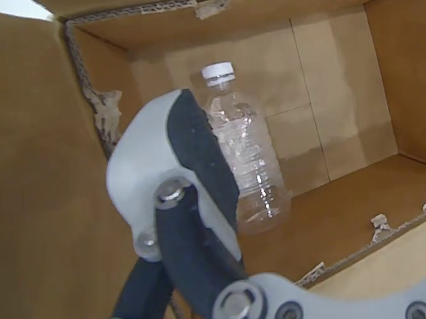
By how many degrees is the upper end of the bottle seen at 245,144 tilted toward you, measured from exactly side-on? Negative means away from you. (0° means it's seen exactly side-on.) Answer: 8
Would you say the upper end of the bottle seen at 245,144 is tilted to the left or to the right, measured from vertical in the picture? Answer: to the left
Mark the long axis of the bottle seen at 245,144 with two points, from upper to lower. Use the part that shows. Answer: 212,64 and 279,224
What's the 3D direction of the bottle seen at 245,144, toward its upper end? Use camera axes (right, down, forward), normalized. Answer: x=-0.39, y=-0.91, z=-0.13
